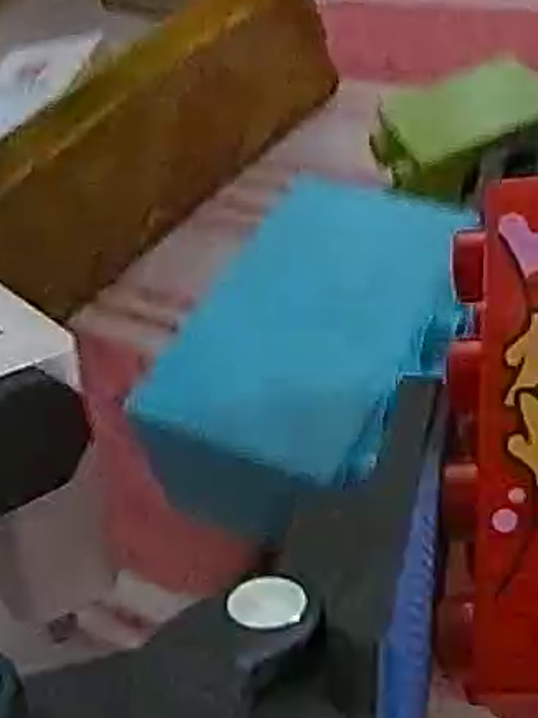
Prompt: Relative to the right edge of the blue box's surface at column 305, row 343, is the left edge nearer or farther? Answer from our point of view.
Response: Farther

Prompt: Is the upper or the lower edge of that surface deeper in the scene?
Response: The upper edge

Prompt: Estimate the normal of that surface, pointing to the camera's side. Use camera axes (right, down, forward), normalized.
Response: (-0.20, -0.64, -0.75)

